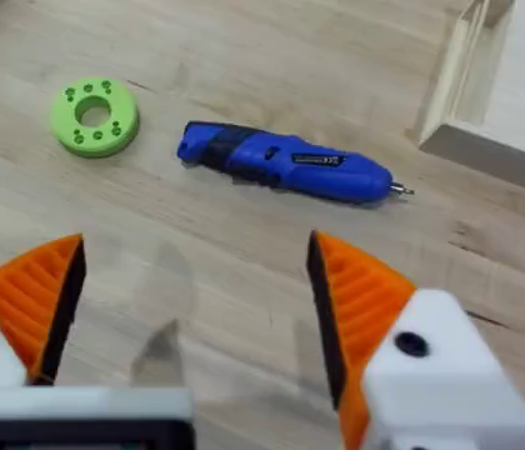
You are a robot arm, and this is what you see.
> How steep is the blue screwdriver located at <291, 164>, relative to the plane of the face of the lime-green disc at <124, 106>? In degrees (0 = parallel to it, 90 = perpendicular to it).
3°
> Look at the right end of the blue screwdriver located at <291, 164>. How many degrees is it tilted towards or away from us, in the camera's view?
Away from us by 3°
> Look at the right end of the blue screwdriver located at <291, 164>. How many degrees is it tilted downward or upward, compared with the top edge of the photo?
Downward by 14°
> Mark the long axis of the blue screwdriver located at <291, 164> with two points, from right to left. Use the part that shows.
<412, 194> and <181, 136>
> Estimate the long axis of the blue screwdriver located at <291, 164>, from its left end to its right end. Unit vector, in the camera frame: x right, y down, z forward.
[0.96, 0.27, 0.02]
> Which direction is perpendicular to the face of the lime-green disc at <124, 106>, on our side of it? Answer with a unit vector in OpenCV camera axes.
[0.16, -0.31, -0.94]
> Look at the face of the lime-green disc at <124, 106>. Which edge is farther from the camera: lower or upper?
The upper edge
